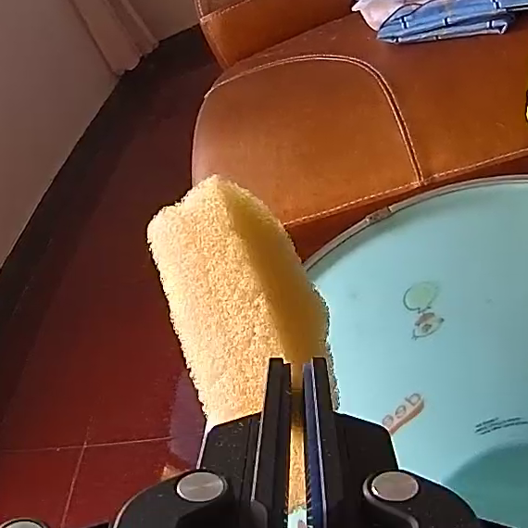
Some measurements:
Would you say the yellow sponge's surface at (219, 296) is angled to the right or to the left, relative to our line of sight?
Left.
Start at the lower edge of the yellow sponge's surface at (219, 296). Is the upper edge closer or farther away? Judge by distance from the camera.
Farther away.
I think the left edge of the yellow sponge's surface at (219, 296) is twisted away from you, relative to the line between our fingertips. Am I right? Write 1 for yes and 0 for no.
1
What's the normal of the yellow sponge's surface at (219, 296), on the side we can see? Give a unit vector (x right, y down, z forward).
x=-0.46, y=-0.24, z=-0.85
